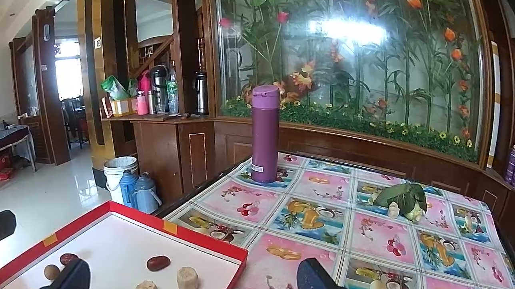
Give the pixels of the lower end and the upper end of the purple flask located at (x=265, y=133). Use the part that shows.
(x=263, y=183) and (x=266, y=84)
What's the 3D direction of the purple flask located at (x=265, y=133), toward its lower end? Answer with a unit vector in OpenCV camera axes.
x=-0.03, y=0.97, z=0.25
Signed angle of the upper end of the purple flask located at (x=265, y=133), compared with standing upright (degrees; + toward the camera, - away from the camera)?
-2
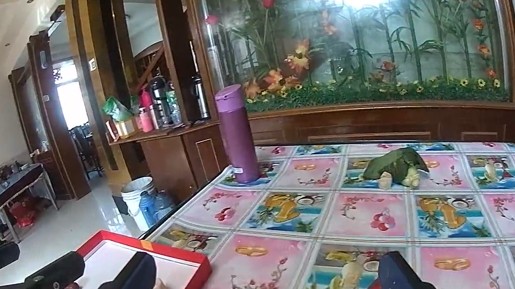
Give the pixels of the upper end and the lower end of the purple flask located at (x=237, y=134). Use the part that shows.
(x=227, y=86) and (x=247, y=183)
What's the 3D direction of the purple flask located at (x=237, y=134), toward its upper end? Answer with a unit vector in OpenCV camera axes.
x=-0.18, y=-0.94, z=-0.27
